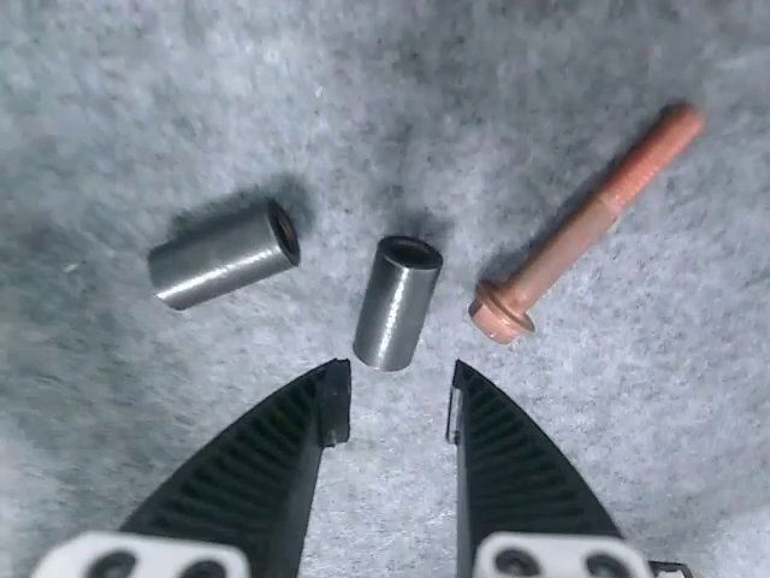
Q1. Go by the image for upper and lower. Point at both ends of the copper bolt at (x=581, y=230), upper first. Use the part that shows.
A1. (x=695, y=108) and (x=484, y=333)

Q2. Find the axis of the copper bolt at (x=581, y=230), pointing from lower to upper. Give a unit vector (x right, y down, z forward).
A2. x=0.61, y=-0.73, z=-0.31

